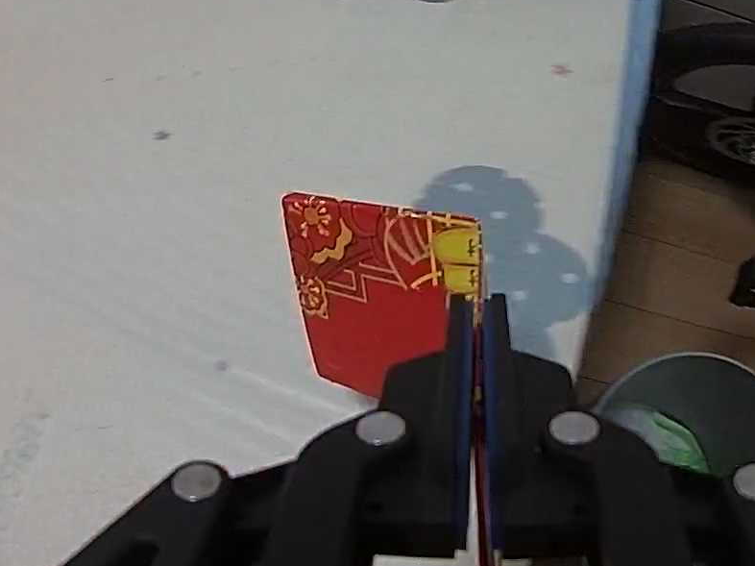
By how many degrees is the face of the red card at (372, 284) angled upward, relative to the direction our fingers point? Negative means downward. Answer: -3
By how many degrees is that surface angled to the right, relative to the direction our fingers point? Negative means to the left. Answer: -29
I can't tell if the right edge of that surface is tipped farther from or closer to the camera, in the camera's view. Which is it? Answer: closer
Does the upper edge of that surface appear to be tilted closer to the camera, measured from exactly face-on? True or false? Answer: true
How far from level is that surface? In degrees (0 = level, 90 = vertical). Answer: 61 deg
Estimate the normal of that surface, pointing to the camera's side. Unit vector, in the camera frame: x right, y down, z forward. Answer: x=-0.61, y=0.42, z=-0.67
